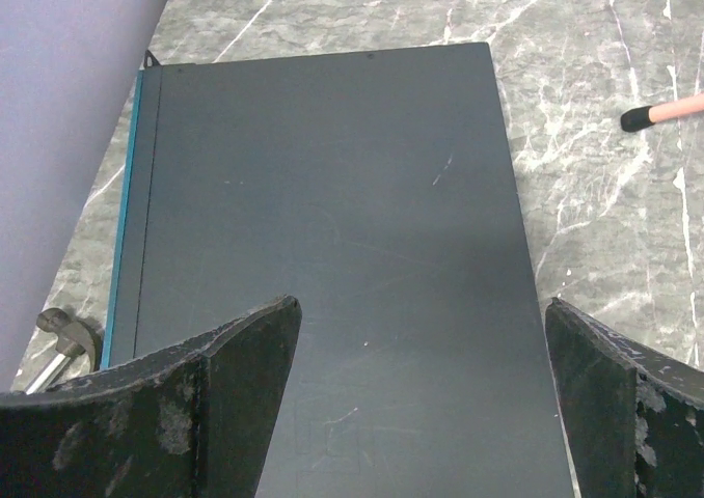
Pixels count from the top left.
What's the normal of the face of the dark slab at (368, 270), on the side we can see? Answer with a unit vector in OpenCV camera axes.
x=-0.15, y=-0.32, z=-0.93
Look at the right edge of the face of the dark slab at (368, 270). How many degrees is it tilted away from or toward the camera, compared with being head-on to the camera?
toward by 7°
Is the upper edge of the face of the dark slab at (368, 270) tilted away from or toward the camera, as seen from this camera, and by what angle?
away by 16°
